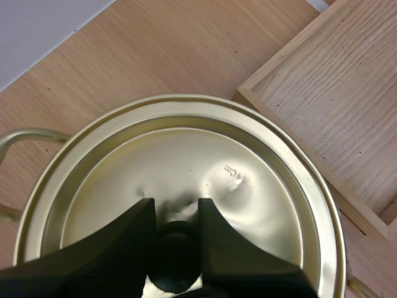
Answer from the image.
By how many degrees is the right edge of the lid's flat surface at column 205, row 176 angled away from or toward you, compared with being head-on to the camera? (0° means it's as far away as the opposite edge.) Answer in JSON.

{"direction": "toward", "degrees": 1}

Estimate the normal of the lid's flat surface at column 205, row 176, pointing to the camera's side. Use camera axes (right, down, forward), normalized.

x=-0.04, y=-0.11, z=-0.99

